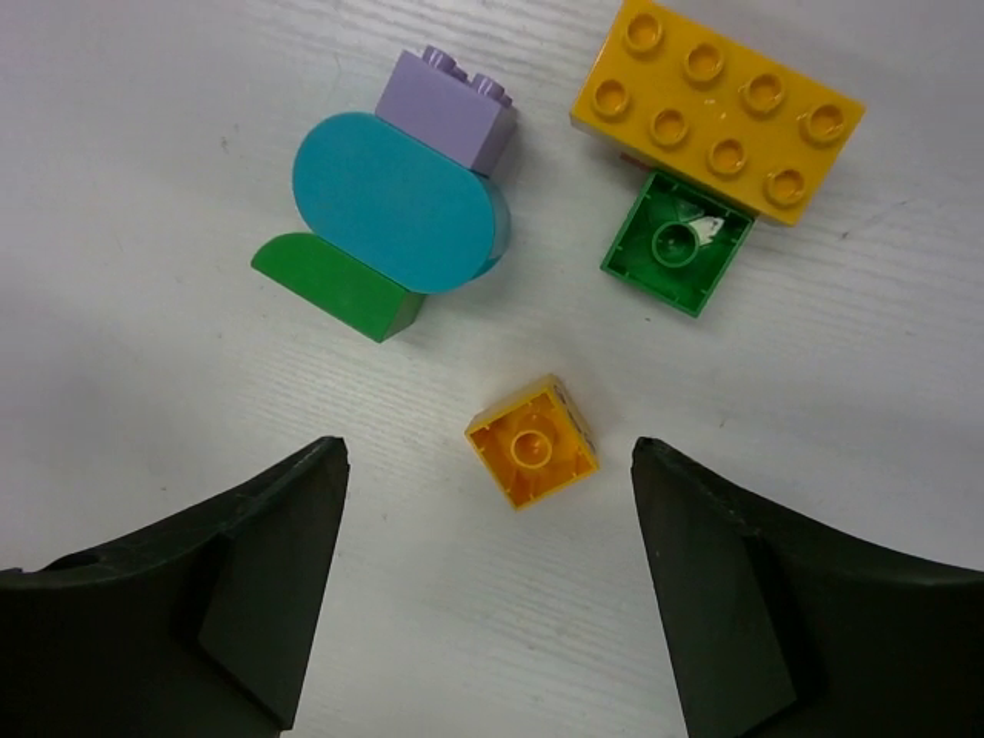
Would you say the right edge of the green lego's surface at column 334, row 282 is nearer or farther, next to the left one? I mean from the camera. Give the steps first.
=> Normal (right, down, forward): x=-0.15, y=0.21, z=-0.97
Result: Nearer
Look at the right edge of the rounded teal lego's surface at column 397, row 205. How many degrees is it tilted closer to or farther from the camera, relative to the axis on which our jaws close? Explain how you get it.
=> Normal (right, down, forward): x=-0.16, y=0.25, z=-0.96
Line between the fingertips: x=1.00, y=-0.01, z=-0.01
Result: Closer to the camera by 9°
